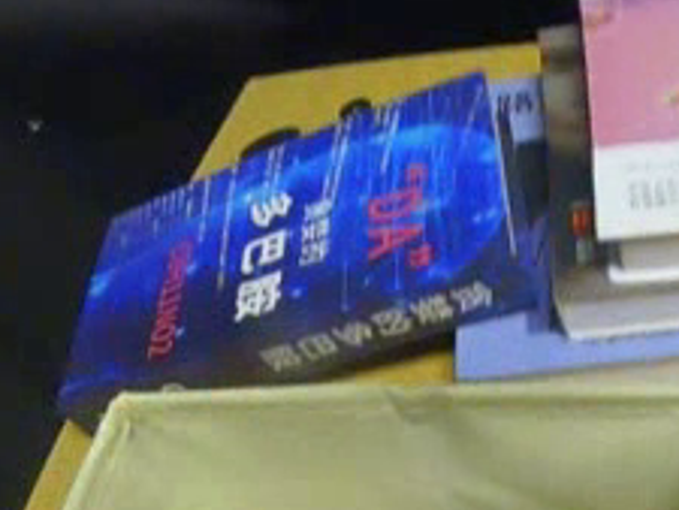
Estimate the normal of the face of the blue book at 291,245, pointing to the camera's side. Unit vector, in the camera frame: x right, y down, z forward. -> x=-0.50, y=-0.64, z=-0.58
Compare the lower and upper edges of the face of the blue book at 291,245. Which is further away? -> upper
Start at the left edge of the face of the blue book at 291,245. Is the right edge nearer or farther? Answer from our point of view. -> nearer
